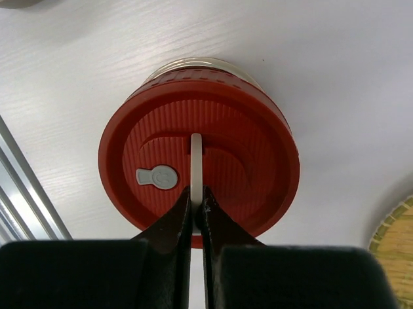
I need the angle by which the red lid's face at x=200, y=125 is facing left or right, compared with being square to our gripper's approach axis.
1 degree left
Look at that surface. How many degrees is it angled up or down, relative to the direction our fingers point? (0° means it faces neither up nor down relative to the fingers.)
22 degrees up
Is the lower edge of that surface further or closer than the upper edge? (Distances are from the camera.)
further
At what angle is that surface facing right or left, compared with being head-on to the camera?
1 degree left
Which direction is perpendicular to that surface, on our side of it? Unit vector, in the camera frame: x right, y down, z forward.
[0.01, 0.47, -0.88]
